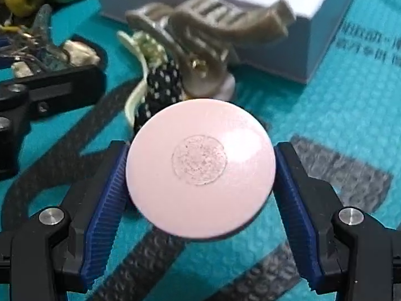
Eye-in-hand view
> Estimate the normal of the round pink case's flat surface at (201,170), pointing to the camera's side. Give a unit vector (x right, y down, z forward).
x=-0.10, y=-0.34, z=-0.93
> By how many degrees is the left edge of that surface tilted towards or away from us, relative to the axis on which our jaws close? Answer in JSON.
{"direction": "away", "degrees": 5}
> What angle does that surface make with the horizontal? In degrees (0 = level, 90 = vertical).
11 deg
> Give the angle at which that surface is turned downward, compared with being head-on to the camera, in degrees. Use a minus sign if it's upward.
-17
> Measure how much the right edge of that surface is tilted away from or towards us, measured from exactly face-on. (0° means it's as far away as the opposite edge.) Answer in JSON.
{"direction": "towards", "degrees": 6}
